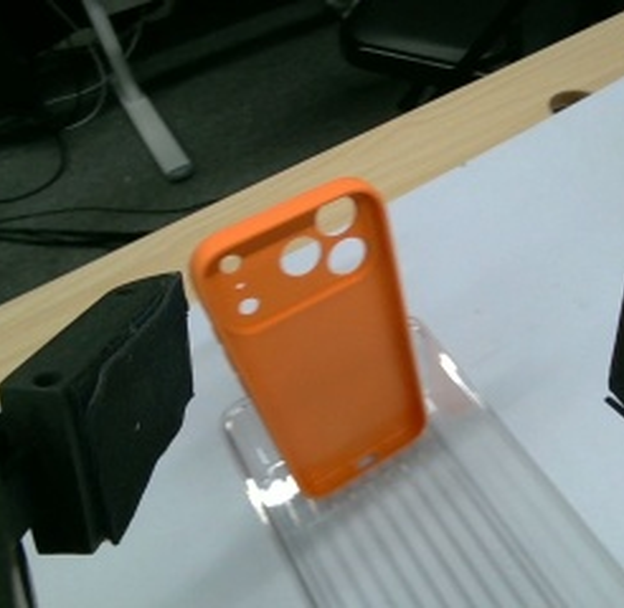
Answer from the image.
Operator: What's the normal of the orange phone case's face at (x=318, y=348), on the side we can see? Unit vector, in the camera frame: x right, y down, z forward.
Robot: [0.37, 0.45, -0.81]
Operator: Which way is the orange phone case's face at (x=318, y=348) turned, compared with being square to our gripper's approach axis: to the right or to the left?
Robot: Right
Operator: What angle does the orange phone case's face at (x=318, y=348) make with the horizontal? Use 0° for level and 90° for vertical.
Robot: 69°
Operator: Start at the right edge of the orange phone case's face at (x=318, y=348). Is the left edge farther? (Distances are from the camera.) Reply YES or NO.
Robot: NO
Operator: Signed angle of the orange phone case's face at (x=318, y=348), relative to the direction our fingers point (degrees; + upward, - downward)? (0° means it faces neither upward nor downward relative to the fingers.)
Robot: -13
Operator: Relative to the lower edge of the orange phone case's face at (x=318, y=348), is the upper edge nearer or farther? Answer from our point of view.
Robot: Nearer
